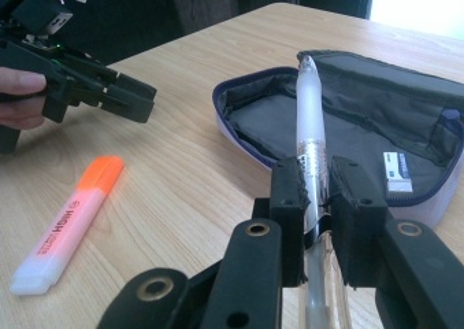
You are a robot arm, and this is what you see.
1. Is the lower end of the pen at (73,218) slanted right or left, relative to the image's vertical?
left
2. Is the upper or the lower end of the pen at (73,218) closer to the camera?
lower
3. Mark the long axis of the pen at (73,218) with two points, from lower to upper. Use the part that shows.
(26,296) and (111,154)
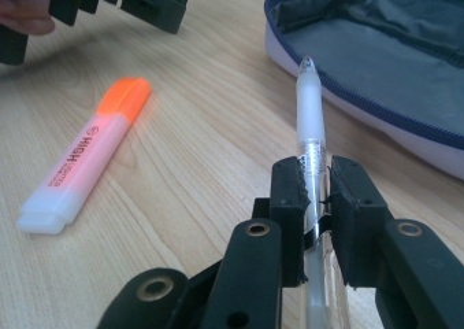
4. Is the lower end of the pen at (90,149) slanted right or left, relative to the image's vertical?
left
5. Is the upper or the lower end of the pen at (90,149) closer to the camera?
lower
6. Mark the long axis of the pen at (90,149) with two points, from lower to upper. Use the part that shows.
(34,234) and (139,75)
